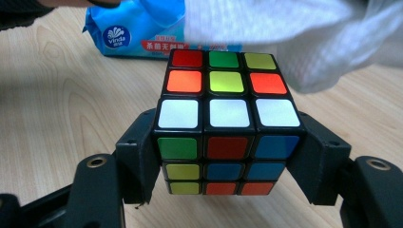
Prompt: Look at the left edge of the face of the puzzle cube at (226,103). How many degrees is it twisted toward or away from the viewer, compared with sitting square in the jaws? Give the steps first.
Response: Normal (right, down, forward): x=0.03, y=-0.58, z=-0.81
Line between the fingertips: x=1.00, y=0.01, z=0.01
Result: 1° toward

